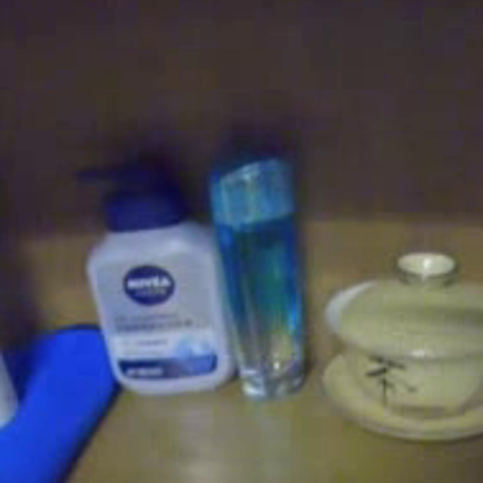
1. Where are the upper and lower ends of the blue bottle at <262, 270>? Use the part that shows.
<249, 146> and <275, 397>
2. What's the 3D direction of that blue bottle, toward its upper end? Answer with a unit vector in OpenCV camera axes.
(-0.10, -0.91, -0.41)
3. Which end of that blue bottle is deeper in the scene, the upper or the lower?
lower
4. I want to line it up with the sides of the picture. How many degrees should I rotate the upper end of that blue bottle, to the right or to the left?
turn it 6° right
